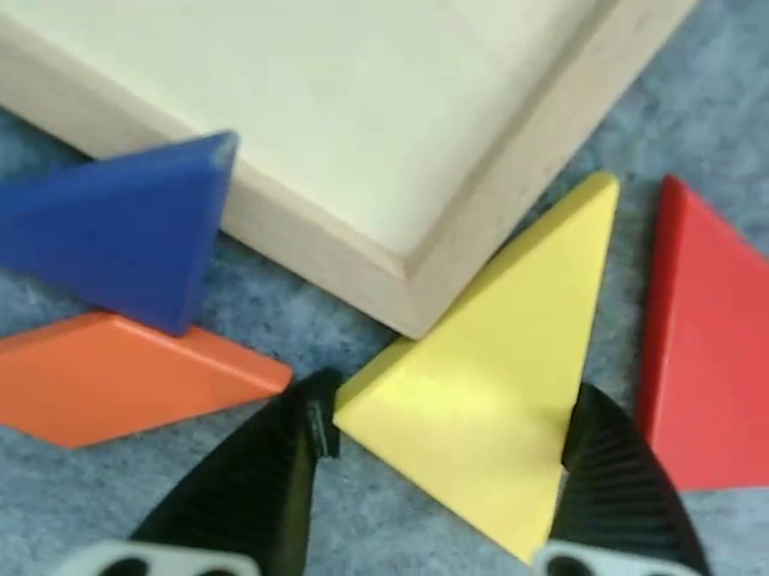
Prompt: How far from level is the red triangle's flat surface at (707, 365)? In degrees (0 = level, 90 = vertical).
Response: 3°

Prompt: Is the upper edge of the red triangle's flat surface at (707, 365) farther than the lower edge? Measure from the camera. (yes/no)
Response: no

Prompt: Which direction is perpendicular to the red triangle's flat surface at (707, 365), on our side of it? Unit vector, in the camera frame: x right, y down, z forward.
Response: (-0.02, 0.47, -0.88)

